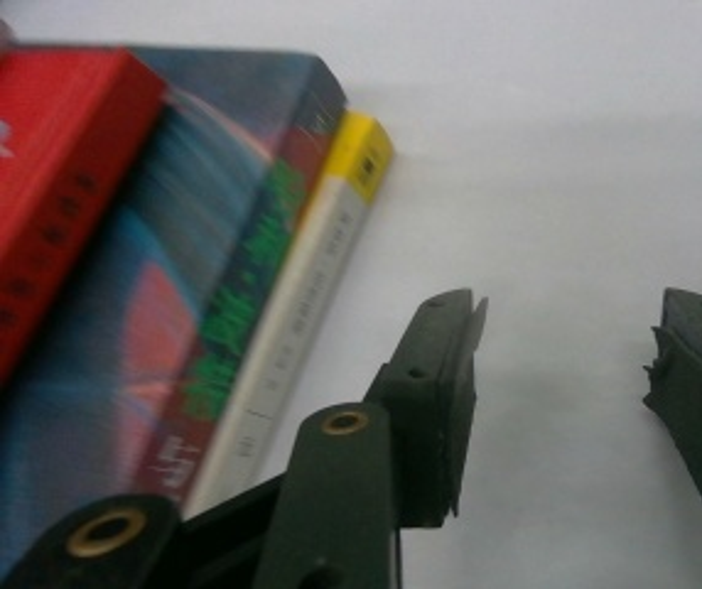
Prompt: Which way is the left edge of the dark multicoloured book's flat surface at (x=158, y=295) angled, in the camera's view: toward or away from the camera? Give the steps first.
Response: Normal (right, down, forward): x=-0.40, y=-0.38, z=-0.83
Result: away

